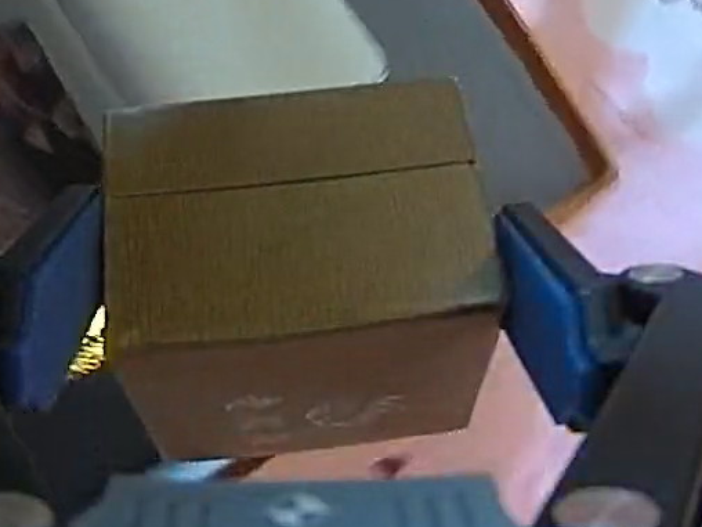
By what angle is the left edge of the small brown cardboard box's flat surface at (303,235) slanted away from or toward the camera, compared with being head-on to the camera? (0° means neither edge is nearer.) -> 5° away from the camera
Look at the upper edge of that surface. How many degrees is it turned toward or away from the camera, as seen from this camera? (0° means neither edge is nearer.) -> 27° away from the camera
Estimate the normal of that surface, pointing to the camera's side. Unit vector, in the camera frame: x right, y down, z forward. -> [-0.04, -0.42, -0.91]
